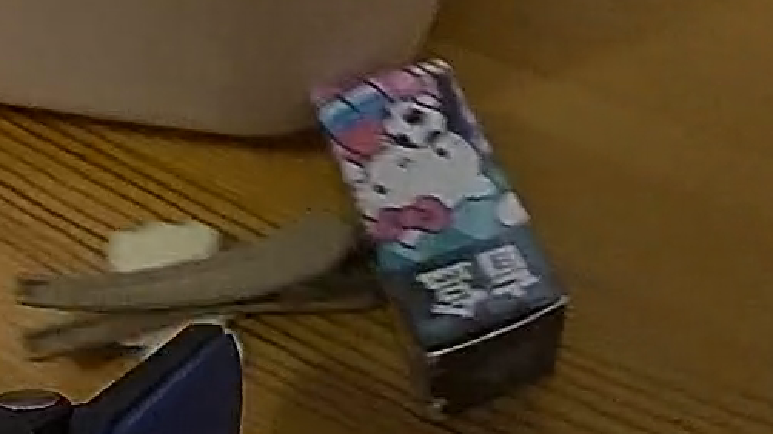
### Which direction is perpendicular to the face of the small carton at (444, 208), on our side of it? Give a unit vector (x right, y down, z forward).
[-0.07, -0.54, -0.84]

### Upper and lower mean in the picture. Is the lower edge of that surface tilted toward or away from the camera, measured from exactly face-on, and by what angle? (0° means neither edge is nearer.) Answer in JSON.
{"direction": "toward", "degrees": 33}

